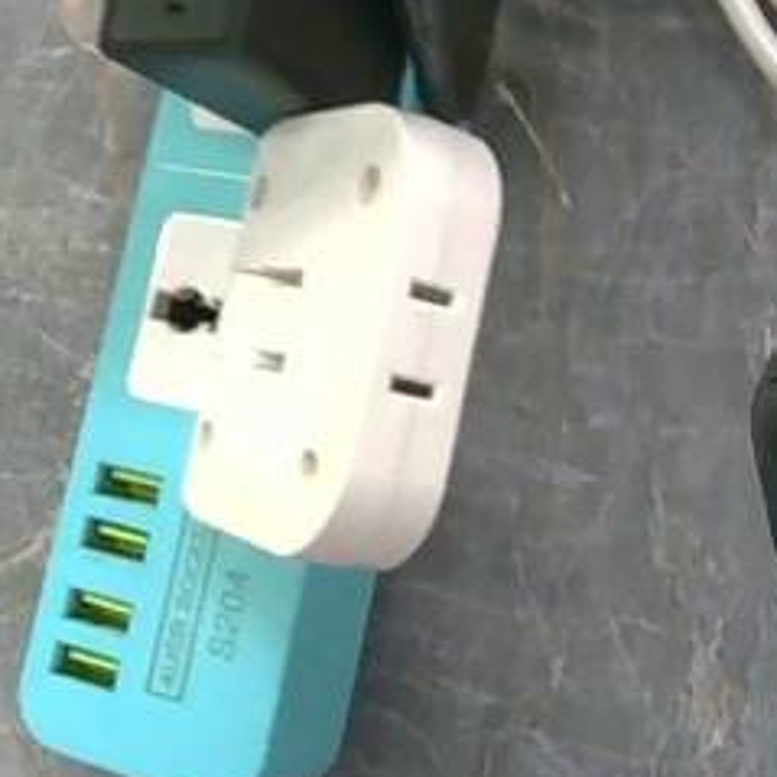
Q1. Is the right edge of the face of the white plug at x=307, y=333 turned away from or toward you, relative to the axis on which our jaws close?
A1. toward

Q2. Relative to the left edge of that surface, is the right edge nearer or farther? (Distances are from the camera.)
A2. nearer

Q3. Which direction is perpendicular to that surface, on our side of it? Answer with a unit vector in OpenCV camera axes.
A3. x=-0.78, y=-0.18, z=-0.60

